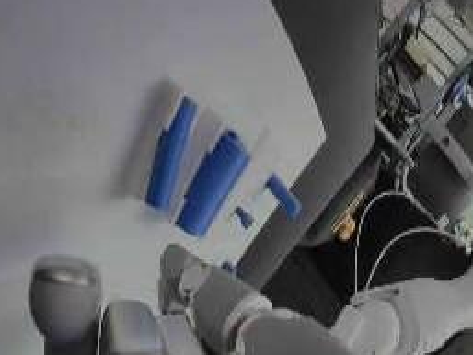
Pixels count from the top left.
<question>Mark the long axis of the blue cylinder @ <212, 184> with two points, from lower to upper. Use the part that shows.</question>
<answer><187, 232> and <239, 136></answer>
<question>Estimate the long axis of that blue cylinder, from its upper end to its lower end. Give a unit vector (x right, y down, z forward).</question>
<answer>(-0.57, 0.80, 0.19)</answer>
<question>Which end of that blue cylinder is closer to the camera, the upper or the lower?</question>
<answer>The upper end</answer>
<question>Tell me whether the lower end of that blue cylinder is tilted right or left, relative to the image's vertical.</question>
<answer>Left</answer>
